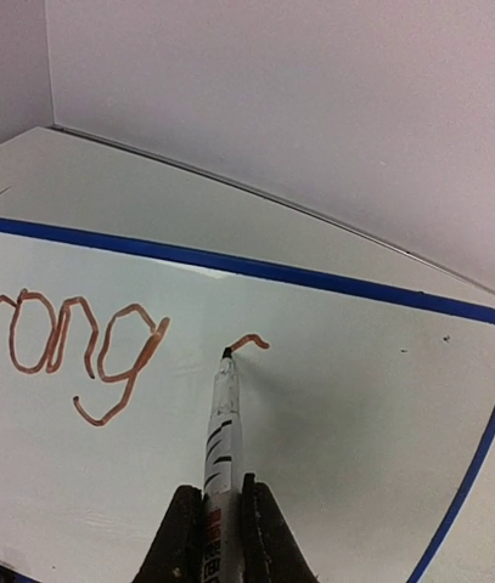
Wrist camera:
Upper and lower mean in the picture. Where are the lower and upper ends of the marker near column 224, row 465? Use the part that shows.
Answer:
column 221, row 582 and column 227, row 347
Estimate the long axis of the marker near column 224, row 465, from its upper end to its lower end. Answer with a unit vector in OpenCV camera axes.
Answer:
x=0.04, y=0.34, z=-0.94
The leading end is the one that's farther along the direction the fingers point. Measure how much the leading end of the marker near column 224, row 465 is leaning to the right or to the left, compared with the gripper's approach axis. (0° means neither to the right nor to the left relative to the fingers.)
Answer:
to the right by 2°
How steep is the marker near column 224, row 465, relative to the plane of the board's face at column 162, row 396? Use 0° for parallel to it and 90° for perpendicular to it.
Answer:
80°
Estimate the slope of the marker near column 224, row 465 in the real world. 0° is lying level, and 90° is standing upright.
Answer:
24°
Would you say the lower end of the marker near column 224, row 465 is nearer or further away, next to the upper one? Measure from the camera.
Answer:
nearer
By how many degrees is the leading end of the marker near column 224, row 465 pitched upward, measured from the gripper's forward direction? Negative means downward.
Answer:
-6
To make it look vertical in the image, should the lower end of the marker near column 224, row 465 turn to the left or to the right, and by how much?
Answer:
turn it to the right by 1°
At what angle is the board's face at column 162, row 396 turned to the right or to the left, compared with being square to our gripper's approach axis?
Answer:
to the left by 7°
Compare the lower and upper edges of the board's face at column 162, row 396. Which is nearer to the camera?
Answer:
the upper edge
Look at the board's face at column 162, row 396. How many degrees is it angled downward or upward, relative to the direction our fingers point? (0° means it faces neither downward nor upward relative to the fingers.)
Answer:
upward by 15°
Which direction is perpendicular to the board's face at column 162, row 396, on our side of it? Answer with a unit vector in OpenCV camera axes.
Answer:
x=-0.05, y=0.20, z=-0.98
